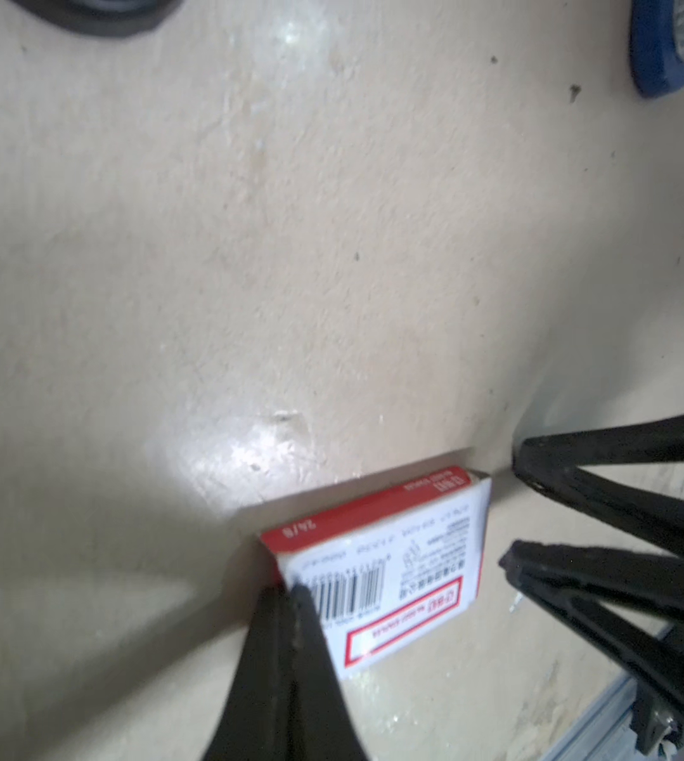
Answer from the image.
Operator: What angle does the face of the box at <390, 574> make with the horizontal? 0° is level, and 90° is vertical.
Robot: 2 degrees
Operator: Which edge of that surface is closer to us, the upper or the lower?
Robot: the upper edge
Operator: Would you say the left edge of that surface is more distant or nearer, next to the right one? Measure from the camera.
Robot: nearer
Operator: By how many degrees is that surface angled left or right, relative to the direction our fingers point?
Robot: right by 30 degrees
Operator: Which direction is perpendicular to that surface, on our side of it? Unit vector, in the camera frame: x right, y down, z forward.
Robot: (0.61, 0.20, -0.77)
